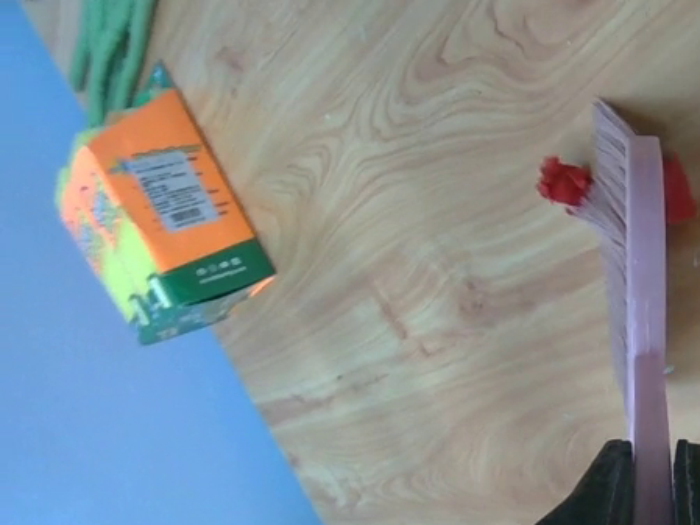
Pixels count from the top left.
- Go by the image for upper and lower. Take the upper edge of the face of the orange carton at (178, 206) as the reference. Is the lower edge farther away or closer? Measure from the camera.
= Closer
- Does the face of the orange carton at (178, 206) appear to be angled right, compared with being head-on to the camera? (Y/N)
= Y
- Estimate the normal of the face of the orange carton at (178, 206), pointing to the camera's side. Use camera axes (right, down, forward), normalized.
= x=0.34, y=-0.26, z=-0.90
